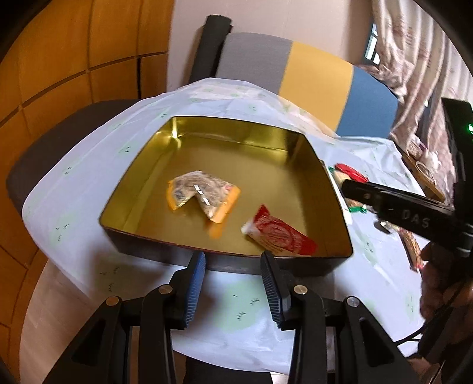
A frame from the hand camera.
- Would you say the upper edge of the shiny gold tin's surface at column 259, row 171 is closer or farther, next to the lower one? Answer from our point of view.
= farther
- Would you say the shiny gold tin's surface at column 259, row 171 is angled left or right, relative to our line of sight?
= right
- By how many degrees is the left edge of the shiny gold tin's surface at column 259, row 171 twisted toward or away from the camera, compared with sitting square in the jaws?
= toward by 7 degrees
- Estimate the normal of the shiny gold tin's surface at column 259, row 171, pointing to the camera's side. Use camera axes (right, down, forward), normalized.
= x=0.15, y=-0.69, z=-0.71
